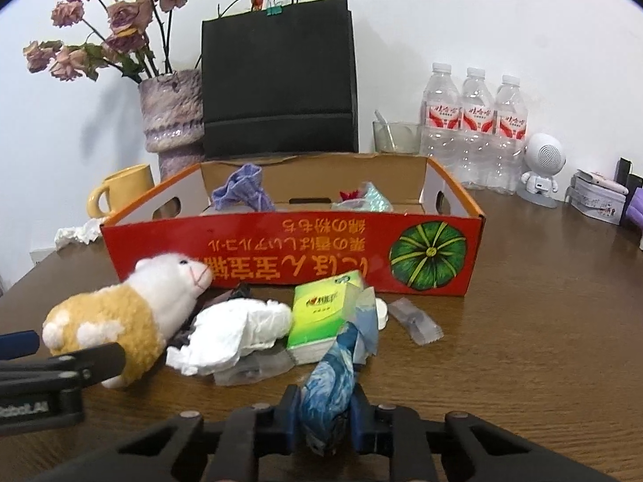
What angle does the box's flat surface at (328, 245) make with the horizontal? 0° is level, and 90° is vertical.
87°.

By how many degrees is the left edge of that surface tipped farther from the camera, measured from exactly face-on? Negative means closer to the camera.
6

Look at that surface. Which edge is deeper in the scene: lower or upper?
Lower.

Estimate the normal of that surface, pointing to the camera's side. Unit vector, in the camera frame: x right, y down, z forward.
x=-0.11, y=0.47, z=-0.87

